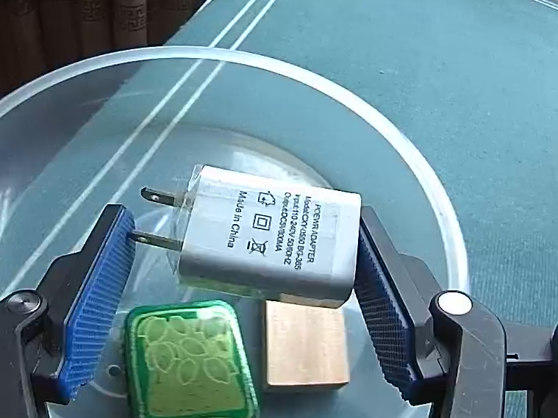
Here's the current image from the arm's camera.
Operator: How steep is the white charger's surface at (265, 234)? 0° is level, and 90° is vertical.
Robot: 13°
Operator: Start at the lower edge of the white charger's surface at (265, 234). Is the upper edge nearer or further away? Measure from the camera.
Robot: Further away
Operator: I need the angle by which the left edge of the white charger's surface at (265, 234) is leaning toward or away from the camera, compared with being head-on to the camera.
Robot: Toward the camera by 7°
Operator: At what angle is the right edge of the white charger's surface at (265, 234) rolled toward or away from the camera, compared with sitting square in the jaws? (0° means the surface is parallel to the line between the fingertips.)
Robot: Away from the camera by 3°
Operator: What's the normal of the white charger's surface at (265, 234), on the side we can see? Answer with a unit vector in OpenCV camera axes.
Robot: [0.15, -0.39, -0.91]
